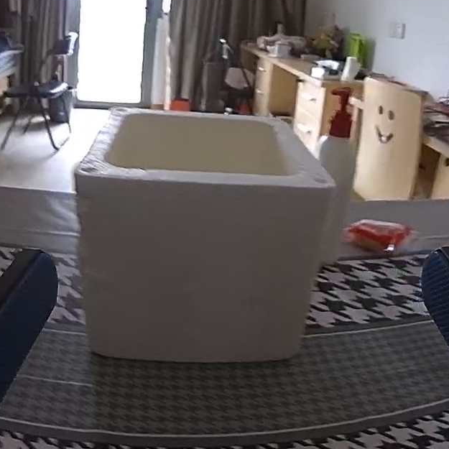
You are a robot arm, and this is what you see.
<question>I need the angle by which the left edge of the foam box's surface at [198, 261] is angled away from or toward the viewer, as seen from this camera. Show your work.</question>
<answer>Normal (right, down, forward): [0.10, 0.48, -0.87]
Result: toward by 3 degrees</answer>
